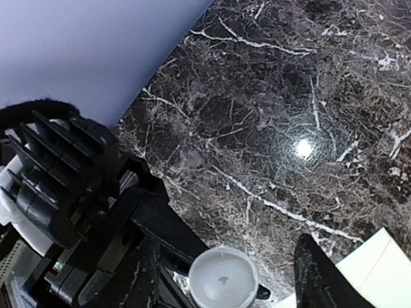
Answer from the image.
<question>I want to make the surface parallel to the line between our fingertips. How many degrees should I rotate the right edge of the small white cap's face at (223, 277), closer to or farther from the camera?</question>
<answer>turn it closer to the camera by 3°</answer>
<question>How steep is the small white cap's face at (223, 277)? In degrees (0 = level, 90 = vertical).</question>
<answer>33°</answer>
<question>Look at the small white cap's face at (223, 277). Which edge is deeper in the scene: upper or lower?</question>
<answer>upper</answer>
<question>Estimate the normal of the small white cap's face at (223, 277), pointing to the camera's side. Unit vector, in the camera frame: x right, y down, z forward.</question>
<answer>[-0.02, -0.53, -0.85]</answer>
